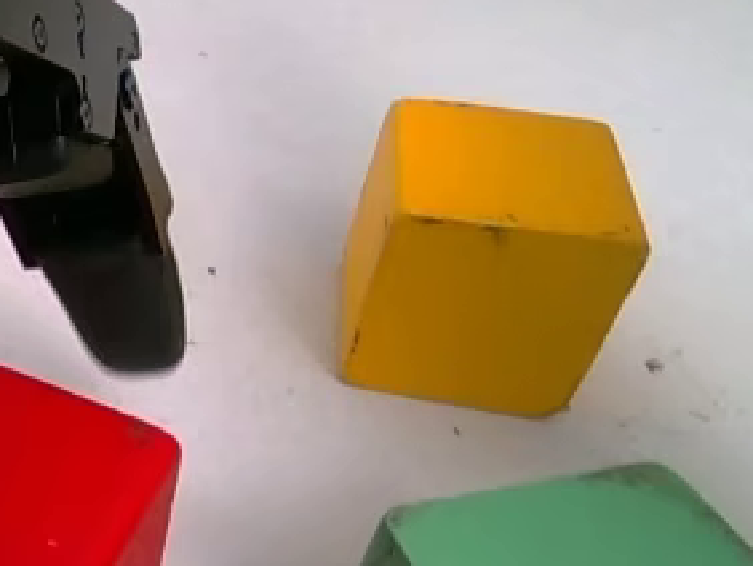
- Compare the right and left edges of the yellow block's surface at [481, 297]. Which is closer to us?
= Left.
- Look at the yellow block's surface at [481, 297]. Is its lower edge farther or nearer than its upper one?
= Farther.
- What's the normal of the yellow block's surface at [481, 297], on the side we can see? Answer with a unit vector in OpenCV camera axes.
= (0.09, 0.60, -0.80)
